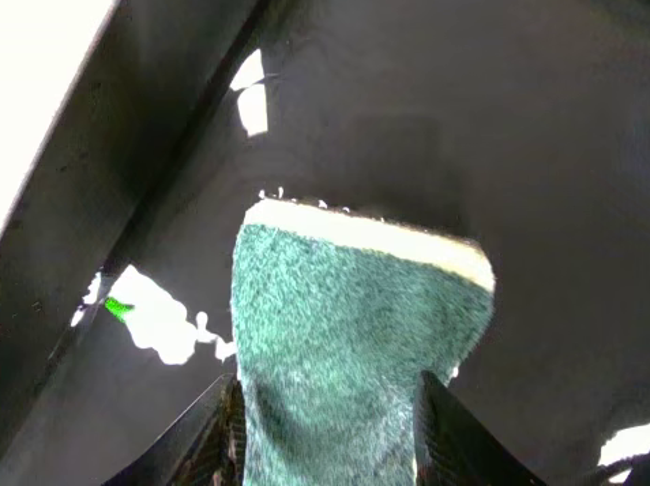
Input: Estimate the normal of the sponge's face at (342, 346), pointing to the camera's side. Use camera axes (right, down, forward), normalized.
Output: [-0.10, 0.24, -0.97]
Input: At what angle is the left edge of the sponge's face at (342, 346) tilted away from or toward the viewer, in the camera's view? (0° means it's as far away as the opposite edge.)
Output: 4 degrees away.
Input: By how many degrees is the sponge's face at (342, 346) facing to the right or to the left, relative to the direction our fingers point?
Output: 5 degrees left.
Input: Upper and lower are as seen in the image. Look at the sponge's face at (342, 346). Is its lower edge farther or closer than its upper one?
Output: Farther.
